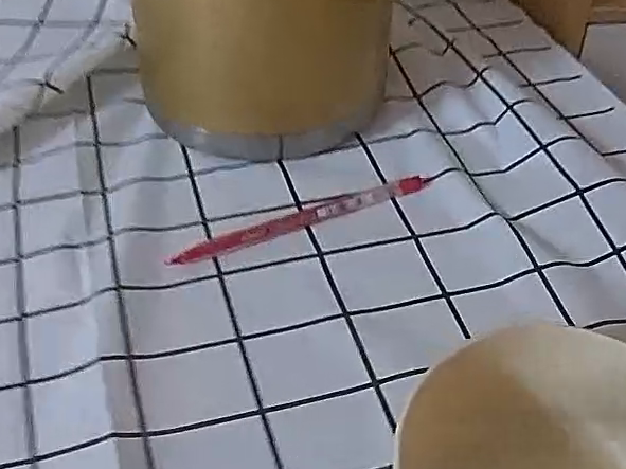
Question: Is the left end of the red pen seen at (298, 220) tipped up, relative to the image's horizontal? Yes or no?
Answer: no

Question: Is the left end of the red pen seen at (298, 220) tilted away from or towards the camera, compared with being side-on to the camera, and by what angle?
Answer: 18 deg towards

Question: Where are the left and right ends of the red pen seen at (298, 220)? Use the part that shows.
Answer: (168, 263) and (429, 179)

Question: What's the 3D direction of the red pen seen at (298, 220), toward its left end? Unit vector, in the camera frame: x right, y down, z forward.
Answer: x=-0.90, y=0.30, z=-0.31

